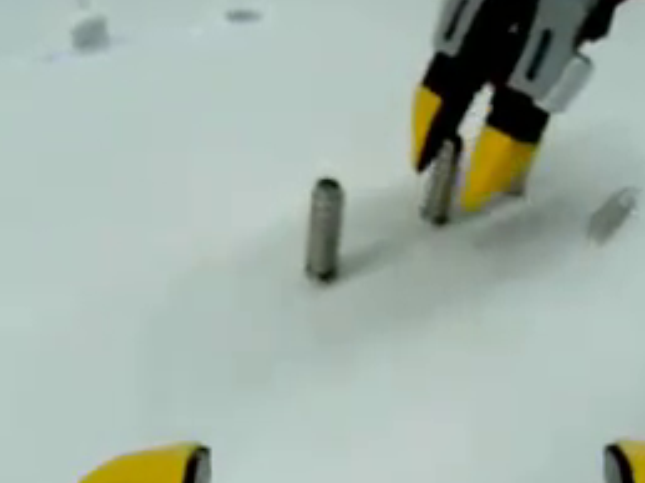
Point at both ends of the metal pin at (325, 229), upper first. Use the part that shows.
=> (329, 178) and (320, 280)
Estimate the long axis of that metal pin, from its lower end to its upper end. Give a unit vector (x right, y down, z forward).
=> x=0.06, y=-0.74, z=-0.67
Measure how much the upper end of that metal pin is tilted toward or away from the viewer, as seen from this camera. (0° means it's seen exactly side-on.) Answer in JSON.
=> {"direction": "toward", "degrees": 41}
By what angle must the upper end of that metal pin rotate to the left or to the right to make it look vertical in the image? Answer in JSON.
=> {"turn": "left", "degrees": 5}
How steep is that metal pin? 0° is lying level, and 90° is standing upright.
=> 88 degrees
